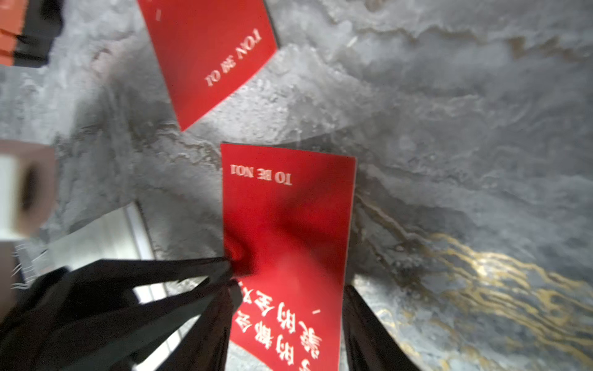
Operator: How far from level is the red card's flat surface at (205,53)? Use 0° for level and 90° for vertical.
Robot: 1°.
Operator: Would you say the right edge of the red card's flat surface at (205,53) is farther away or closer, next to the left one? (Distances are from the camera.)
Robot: Closer.
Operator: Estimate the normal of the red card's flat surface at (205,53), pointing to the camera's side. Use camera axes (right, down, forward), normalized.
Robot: x=-0.44, y=0.18, z=-0.88
